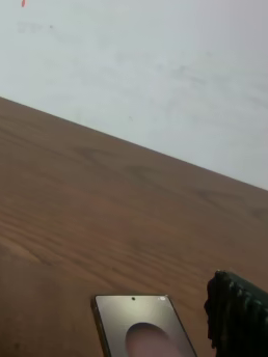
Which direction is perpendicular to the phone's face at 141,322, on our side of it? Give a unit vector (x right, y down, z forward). (0.36, -0.79, -0.50)
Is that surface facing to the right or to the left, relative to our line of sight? right
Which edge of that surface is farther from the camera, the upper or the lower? upper
